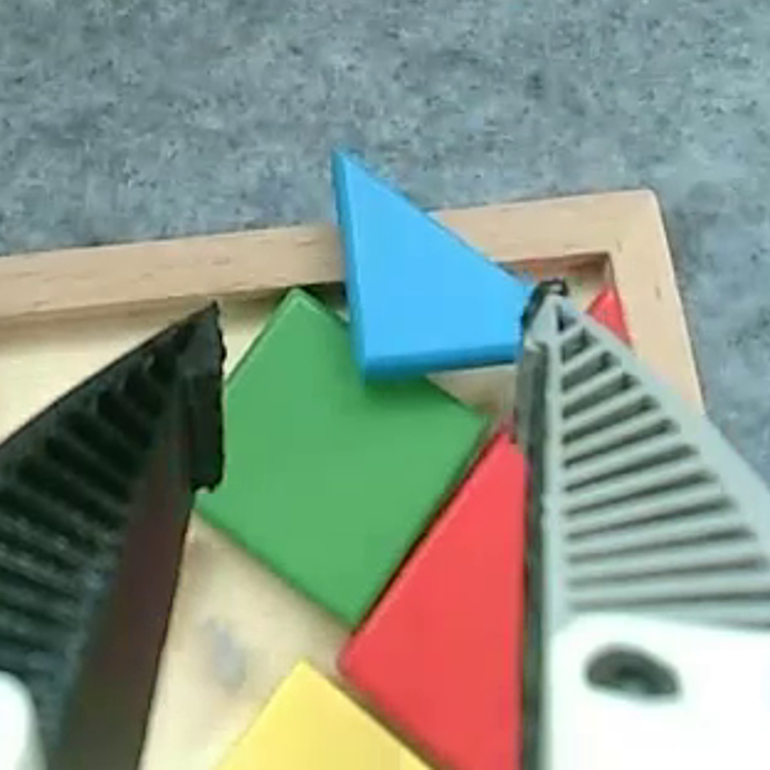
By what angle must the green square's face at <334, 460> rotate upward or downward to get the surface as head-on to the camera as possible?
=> Turn it downward by 7°
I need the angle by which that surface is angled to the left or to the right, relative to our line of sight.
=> To the right by 1°
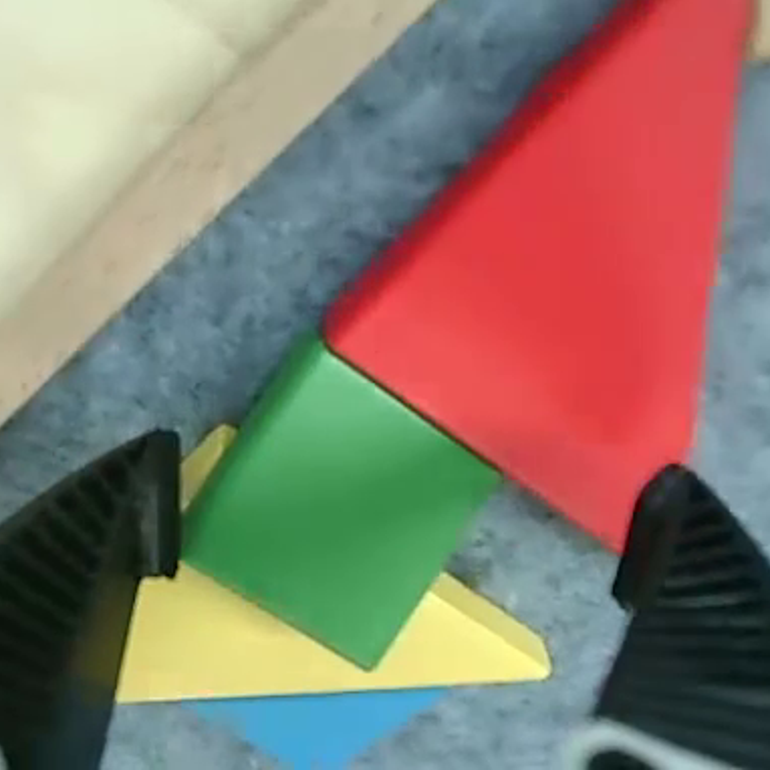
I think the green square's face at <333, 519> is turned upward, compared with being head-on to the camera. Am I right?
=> Nope
